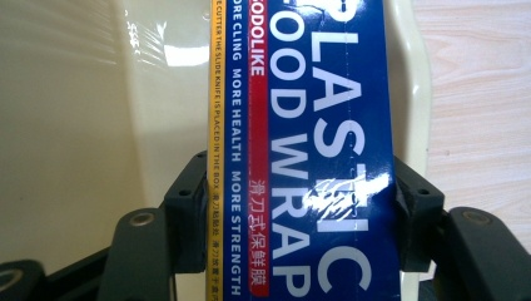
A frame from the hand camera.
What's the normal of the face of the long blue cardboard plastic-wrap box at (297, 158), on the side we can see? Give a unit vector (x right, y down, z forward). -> x=0.03, y=-0.06, z=-1.00
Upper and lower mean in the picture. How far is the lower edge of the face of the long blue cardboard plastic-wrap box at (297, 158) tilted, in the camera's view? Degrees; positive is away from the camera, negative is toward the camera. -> -2
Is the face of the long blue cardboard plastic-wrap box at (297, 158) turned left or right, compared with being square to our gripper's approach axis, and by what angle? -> 2 degrees right.
